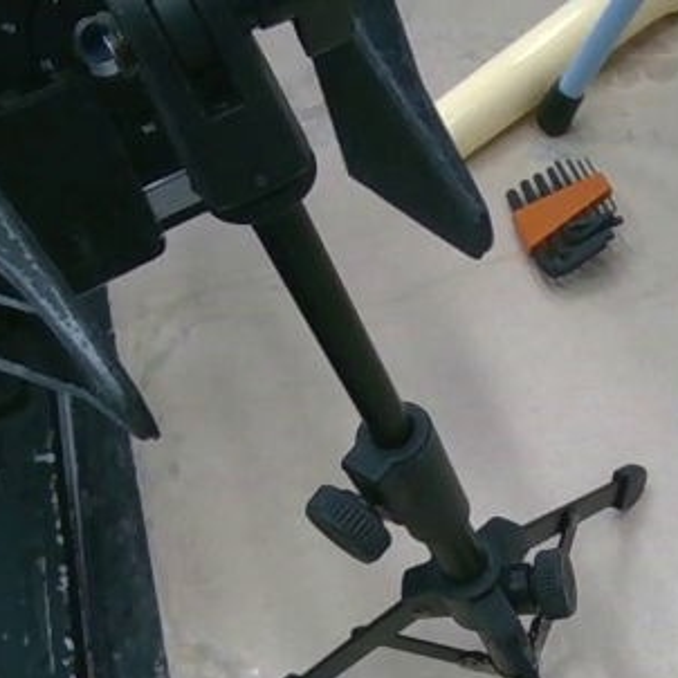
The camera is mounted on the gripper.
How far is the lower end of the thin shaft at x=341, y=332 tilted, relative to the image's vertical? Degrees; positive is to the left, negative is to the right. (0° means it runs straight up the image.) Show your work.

Ends: lower x=399, y=445; upper x=279, y=213
Result: -27

